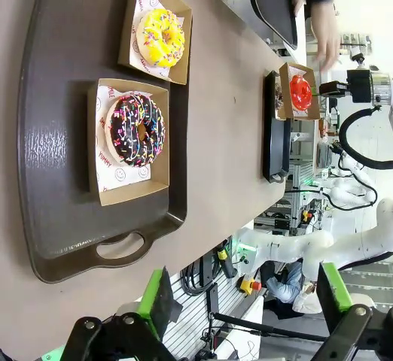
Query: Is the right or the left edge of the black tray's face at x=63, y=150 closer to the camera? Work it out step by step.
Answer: Normal (right, down, forward): (0.84, 0.08, -0.54)
Result: Left
